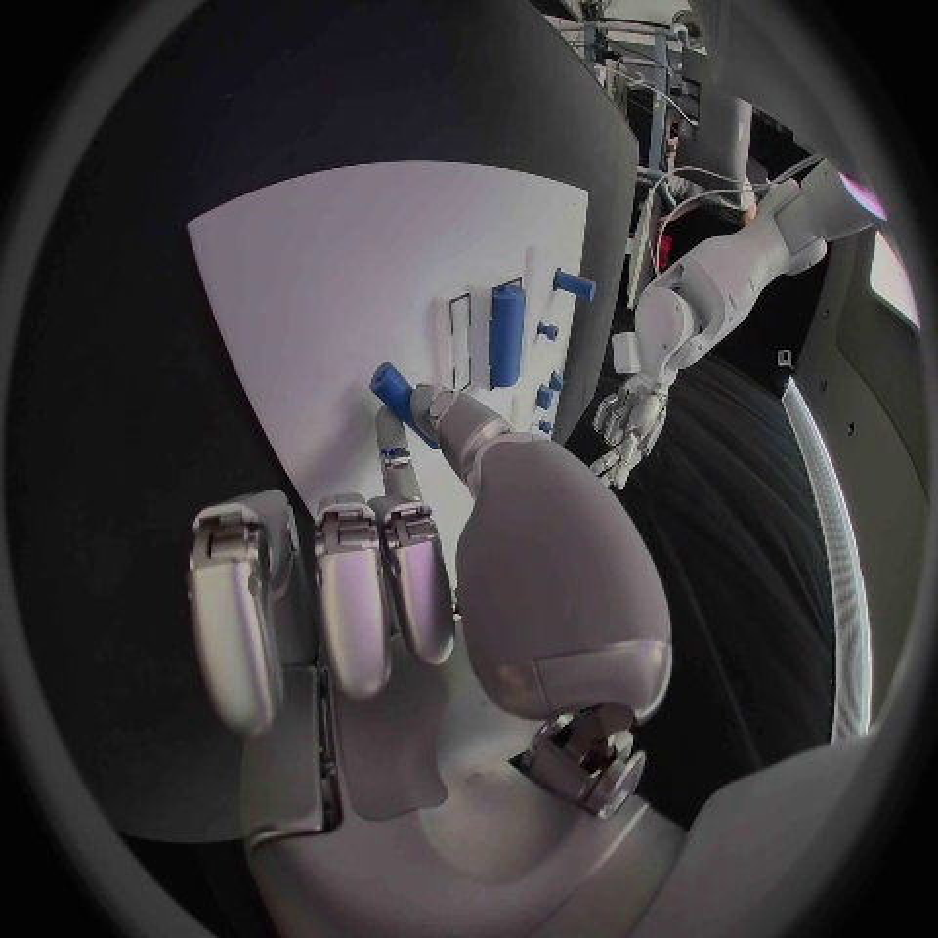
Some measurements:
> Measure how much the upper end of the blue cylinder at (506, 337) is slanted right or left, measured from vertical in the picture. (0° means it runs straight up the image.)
4 degrees right
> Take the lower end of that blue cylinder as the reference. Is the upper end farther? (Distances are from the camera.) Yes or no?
no
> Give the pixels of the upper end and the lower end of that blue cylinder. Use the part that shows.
(510, 285) and (502, 389)
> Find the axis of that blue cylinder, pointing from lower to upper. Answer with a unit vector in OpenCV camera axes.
[0.01, -0.68, -0.74]
